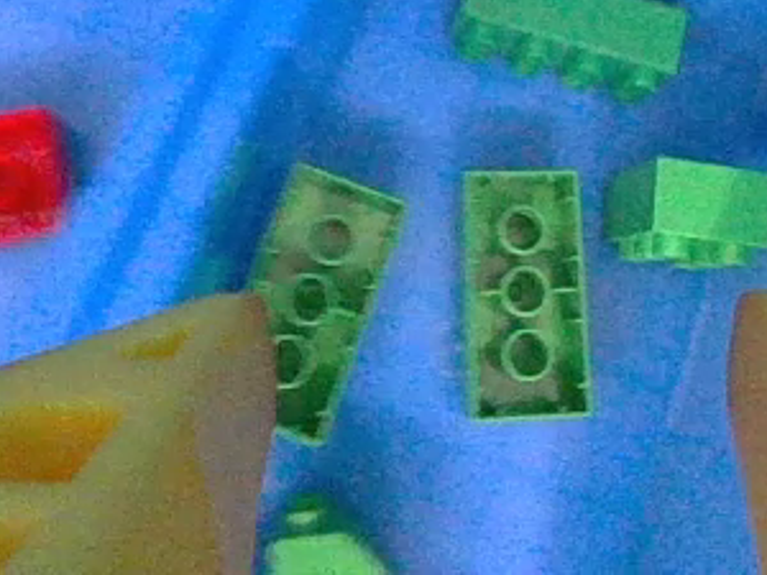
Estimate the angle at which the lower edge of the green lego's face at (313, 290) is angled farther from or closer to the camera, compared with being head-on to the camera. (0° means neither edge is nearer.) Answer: Closer by 1 degree.
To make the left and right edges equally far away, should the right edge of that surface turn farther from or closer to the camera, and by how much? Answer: Turn it closer to the camera by 6 degrees.
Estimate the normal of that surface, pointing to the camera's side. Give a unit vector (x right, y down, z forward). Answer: [0.18, -0.02, -0.98]
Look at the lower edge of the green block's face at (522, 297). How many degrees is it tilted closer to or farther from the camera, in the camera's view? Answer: Closer by 1 degree.
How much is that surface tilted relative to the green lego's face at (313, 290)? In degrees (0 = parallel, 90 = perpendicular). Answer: 11 degrees.
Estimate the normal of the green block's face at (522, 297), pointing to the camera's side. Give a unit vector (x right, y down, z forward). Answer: [-0.02, -0.03, -1.00]
